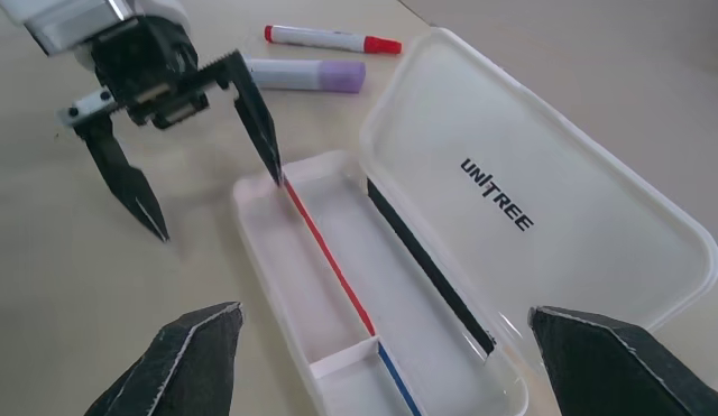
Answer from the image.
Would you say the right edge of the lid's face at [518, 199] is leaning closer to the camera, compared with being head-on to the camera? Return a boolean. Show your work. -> Normal (right, down, forward): (-0.80, -0.06, -0.60)
Result: True
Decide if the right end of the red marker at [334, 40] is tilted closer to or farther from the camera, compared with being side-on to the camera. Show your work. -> Ends: right [401, 48]; left [265, 32]
Axis, left to right (right, down, forward): (0.95, 0.19, -0.24)
Result: Closer to the camera.
